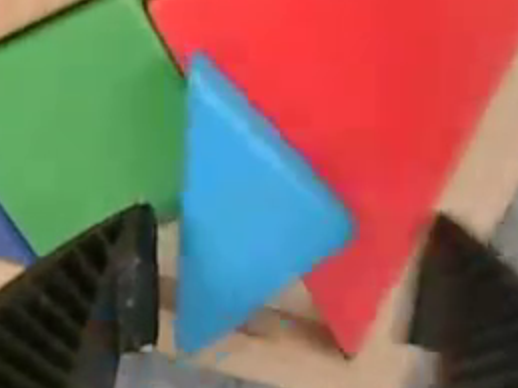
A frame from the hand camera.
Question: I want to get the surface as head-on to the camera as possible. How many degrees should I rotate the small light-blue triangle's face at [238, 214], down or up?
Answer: turn it up by 31 deg

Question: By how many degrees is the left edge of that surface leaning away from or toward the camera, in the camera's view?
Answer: toward by 6 deg

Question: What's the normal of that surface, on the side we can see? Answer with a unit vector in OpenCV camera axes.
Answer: x=0.12, y=0.50, z=-0.86

